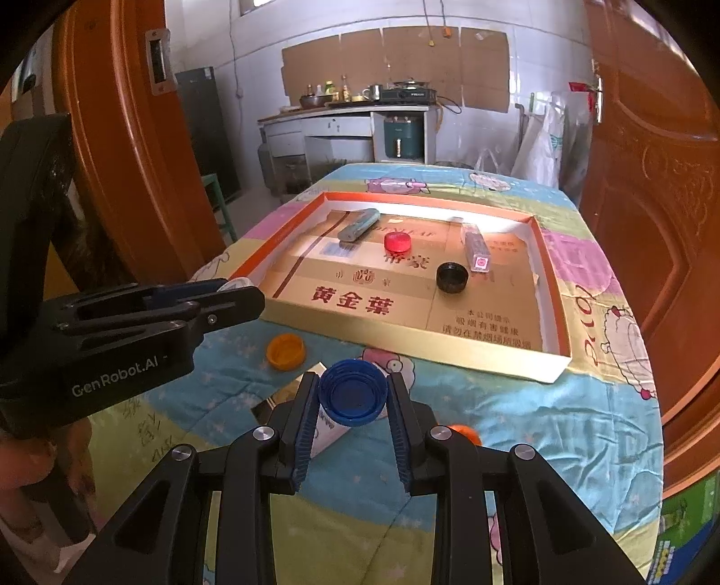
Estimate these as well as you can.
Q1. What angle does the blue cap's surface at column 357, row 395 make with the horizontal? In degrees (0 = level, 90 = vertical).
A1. 22°.

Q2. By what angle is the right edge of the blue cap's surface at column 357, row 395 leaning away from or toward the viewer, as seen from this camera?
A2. Toward by 7°.

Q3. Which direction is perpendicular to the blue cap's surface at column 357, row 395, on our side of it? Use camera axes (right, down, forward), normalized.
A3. x=-0.11, y=-0.45, z=-0.89

